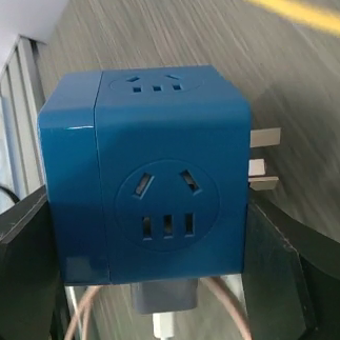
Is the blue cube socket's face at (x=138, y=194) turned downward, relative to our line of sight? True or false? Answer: True.
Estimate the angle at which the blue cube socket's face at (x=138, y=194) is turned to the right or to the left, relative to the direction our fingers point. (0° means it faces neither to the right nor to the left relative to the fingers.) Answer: To the right by 5 degrees.
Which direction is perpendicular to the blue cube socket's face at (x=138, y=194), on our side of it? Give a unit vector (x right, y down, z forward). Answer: x=0.10, y=0.37, z=-0.92
